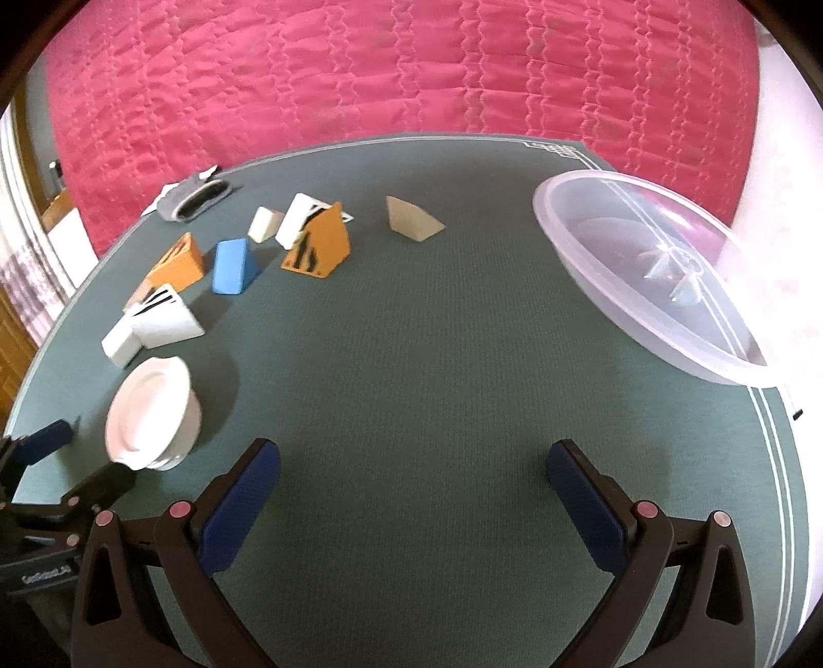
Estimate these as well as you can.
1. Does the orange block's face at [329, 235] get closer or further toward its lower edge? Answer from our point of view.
Further
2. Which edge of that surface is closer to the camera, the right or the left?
Left
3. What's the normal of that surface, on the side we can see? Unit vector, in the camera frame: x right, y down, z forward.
[0.87, 0.32, -0.37]
